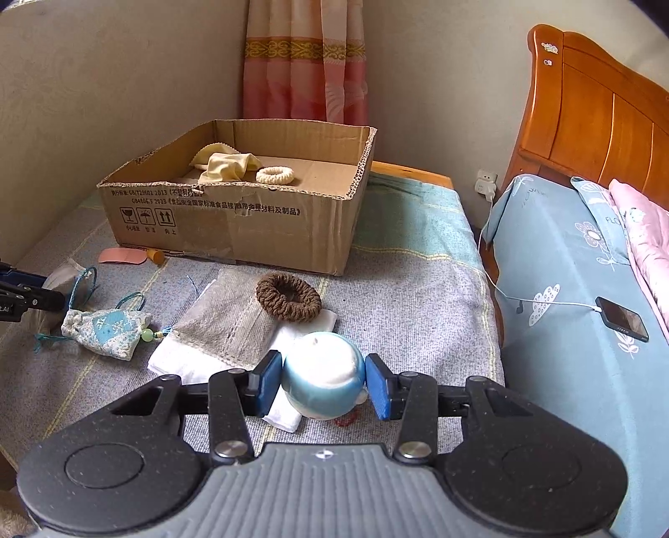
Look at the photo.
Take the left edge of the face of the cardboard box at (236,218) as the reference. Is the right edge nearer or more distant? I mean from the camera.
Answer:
Nearer.
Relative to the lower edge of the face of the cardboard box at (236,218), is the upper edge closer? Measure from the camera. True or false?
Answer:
True.
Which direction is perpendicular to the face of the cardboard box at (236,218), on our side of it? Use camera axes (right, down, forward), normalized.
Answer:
[-0.16, 0.64, -0.75]
